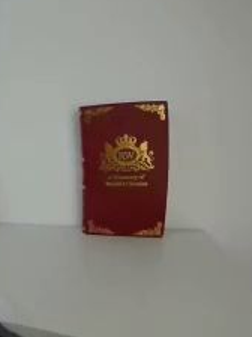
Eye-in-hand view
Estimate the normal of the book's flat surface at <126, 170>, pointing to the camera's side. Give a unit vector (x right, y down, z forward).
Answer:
[0.07, 0.12, -0.99]
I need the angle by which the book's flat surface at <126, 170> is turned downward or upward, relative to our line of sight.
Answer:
Down by 7°.
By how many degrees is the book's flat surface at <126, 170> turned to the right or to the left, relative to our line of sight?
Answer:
Right by 4°.
